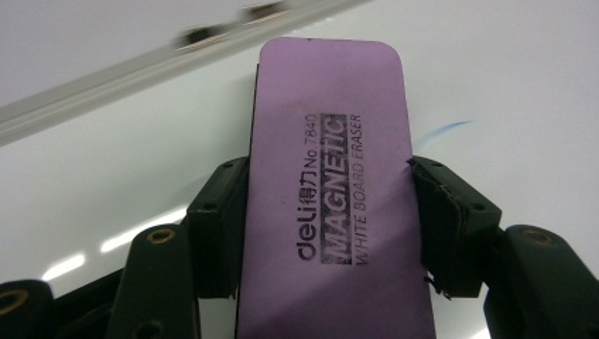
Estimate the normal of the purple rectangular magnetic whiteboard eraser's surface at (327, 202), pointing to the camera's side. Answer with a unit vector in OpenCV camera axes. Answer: x=0.05, y=-0.36, z=-0.93
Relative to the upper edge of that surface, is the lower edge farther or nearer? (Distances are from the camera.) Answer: Nearer.
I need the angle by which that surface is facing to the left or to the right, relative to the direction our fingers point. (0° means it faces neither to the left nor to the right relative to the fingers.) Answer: 4° to the right.
